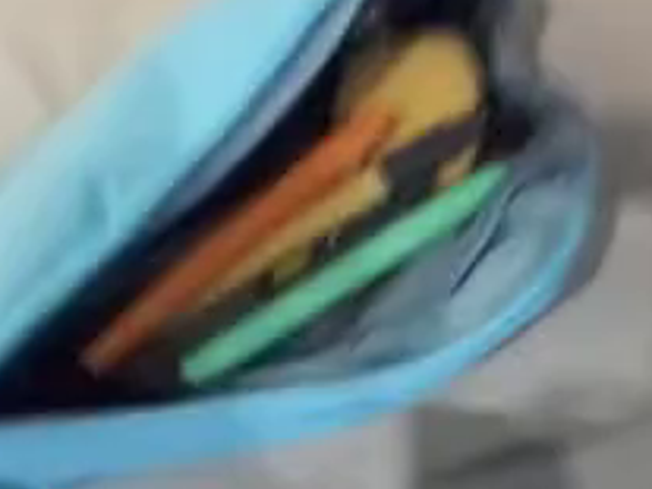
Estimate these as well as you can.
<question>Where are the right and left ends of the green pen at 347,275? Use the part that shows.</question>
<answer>510,172 and 183,380</answer>
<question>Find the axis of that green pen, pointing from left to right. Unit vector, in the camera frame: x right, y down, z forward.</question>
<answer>x=0.84, y=-0.54, z=-0.09</answer>
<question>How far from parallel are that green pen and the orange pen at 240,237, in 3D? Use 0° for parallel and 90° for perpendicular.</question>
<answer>7 degrees</answer>
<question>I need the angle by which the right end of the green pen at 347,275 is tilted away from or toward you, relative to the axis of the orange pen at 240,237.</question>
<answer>3 degrees away</answer>
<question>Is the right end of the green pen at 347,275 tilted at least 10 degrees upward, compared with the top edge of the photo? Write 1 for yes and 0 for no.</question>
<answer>1</answer>
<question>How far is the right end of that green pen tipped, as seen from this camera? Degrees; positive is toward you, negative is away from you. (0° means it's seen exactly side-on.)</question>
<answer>5</answer>
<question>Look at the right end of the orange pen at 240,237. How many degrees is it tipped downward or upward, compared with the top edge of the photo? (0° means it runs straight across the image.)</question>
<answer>40 degrees up</answer>
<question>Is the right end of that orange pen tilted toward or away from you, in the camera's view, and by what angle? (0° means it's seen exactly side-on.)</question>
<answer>12 degrees toward</answer>
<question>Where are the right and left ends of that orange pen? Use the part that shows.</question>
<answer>392,111 and 87,365</answer>
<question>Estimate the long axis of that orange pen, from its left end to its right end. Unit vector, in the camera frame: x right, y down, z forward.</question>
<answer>x=0.77, y=-0.63, z=-0.15</answer>
